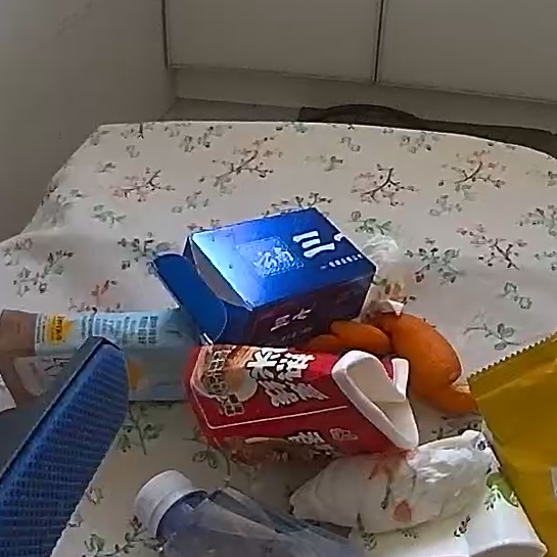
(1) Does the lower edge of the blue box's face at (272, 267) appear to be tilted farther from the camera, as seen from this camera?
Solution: No
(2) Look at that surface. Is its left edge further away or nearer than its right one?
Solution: Nearer
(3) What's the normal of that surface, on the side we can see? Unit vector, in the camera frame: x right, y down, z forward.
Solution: [0.37, -0.69, -0.62]
